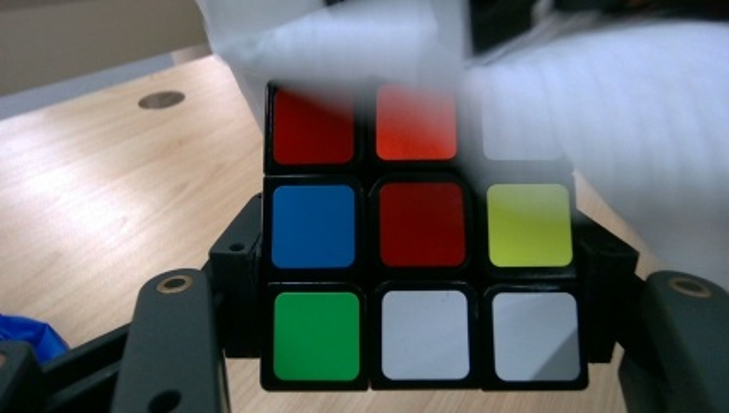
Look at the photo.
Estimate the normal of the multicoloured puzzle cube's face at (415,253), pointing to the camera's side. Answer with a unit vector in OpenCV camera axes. (-0.03, -0.07, -1.00)
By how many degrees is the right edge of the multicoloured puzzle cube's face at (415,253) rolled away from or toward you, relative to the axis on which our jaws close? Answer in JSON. {"direction": "toward", "degrees": 2}
